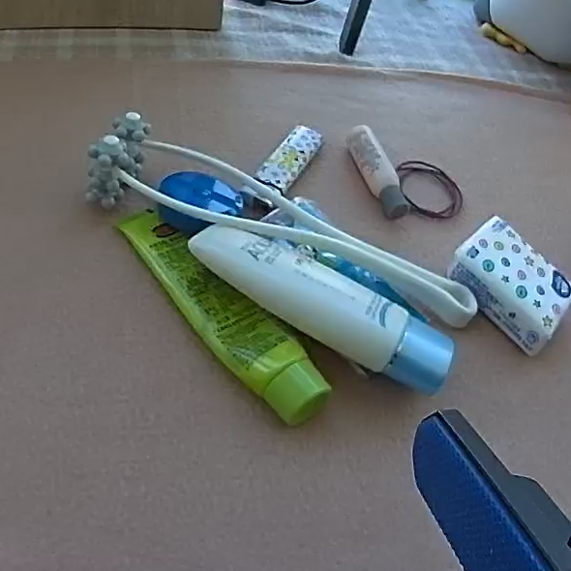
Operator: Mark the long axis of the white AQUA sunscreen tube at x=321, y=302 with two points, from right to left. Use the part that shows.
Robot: x=447, y=375 and x=195, y=230
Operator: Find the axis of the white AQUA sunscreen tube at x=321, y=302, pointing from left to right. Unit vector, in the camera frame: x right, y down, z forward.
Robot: (0.86, 0.49, -0.13)
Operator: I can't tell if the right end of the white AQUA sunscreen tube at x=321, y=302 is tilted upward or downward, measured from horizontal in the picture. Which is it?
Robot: Downward
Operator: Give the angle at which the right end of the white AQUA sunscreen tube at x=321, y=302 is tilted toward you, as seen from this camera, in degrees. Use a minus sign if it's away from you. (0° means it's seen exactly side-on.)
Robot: 4
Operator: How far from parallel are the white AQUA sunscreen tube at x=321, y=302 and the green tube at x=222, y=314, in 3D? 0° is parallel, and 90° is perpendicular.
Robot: 22 degrees
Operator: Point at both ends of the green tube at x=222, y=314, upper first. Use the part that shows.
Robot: x=129, y=214 and x=315, y=413
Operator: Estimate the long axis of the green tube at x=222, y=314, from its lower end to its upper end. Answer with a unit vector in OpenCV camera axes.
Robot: (-0.66, -0.62, 0.44)
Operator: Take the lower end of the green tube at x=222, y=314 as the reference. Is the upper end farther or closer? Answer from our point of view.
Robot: Farther
